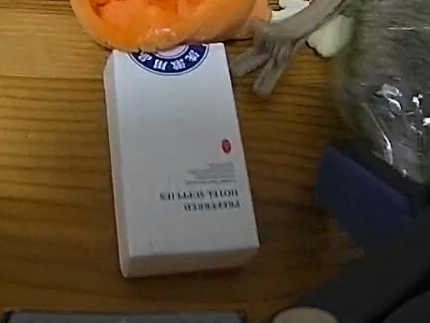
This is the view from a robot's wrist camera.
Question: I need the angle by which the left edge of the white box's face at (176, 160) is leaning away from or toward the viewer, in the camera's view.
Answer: Toward the viewer by 6 degrees

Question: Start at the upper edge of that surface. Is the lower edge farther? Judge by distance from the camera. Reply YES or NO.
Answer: NO

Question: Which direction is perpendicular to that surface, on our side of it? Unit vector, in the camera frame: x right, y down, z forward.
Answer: x=0.15, y=-0.43, z=-0.89

